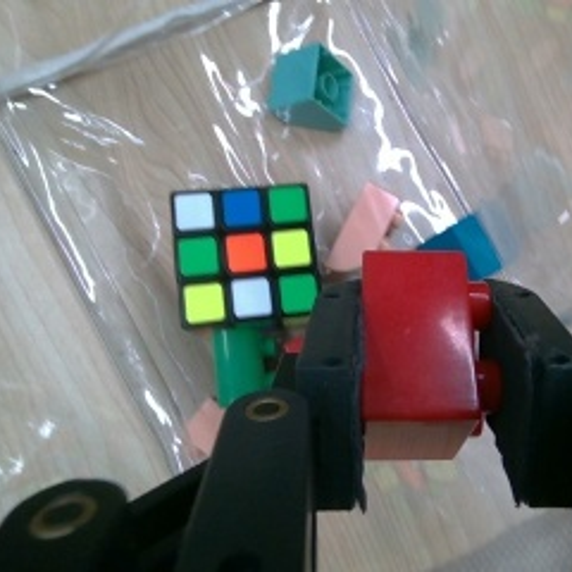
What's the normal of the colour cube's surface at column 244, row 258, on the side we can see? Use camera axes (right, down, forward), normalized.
x=0.01, y=-0.15, z=-0.99

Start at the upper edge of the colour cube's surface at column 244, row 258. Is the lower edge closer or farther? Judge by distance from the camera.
Closer.

